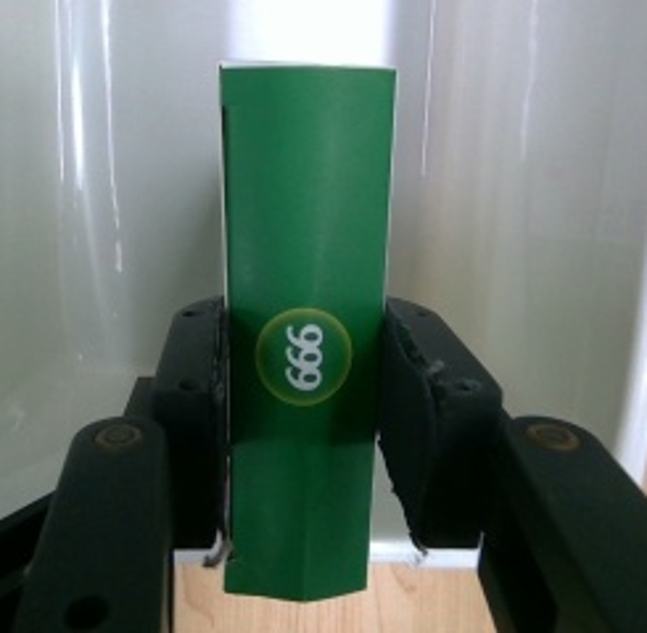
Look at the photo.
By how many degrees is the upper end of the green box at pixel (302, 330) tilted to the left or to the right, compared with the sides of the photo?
2 deg right
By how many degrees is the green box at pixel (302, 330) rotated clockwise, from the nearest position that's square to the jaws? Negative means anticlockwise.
0
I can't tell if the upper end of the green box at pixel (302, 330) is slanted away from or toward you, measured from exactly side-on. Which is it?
Toward
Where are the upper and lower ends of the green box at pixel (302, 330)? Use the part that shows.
(310, 67) and (293, 598)
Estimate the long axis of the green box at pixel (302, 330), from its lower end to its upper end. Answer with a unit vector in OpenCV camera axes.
[0.04, -0.98, -0.21]
